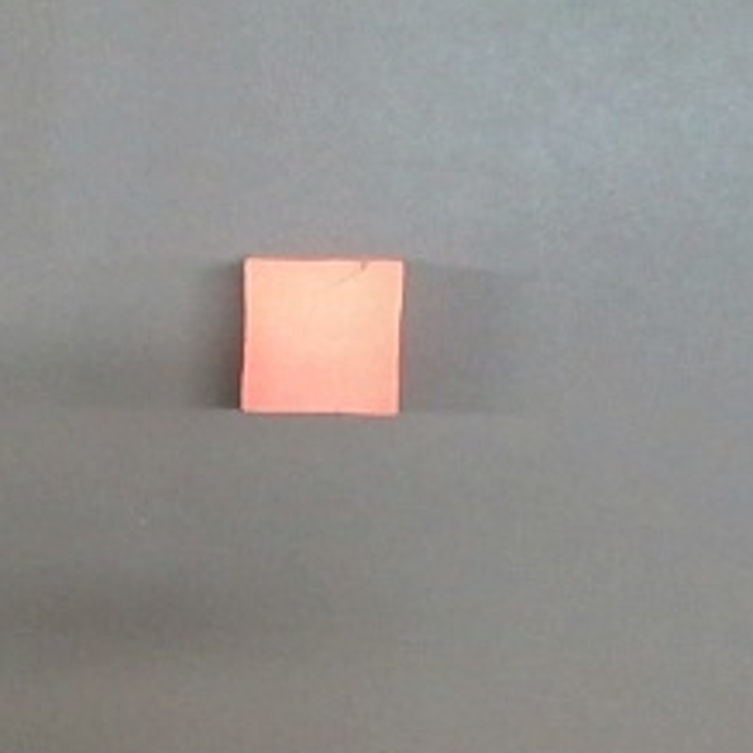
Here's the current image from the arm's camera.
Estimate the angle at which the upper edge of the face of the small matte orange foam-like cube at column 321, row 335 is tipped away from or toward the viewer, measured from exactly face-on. 1 degree toward.
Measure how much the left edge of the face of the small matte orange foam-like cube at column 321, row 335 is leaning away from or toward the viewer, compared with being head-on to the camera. 6 degrees away.
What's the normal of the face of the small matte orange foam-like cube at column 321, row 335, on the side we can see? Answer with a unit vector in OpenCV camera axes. (-0.07, 0.05, -1.00)
